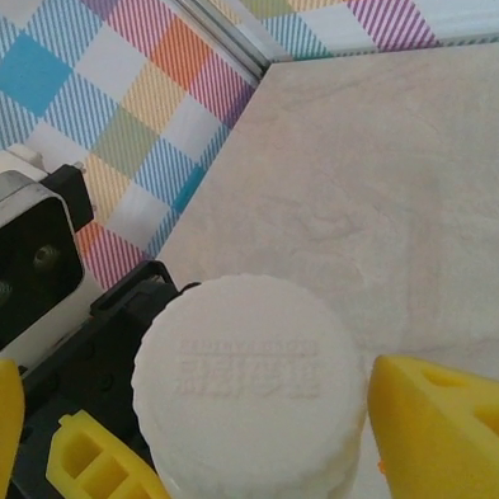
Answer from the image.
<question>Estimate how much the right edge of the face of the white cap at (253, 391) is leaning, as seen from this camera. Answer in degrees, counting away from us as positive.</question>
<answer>-2</answer>
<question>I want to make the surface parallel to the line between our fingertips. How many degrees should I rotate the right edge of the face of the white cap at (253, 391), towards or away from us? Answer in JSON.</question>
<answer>{"turn": "away", "degrees": 8}</answer>
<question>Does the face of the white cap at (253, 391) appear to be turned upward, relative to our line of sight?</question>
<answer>Yes.</answer>
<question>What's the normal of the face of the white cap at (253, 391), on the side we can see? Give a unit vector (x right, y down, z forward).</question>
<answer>x=-0.05, y=-0.61, z=-0.79</answer>
